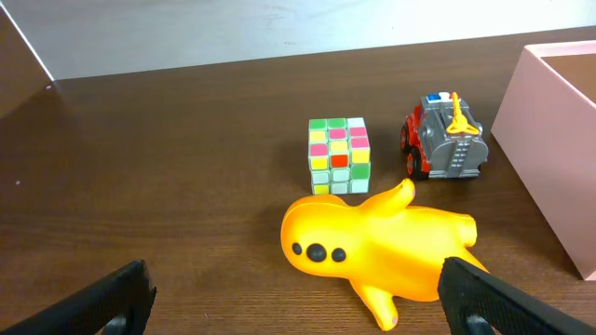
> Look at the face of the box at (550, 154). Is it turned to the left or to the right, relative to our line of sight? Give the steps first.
Normal (right, down, forward): [-0.99, 0.03, 0.16]
Result: To the left
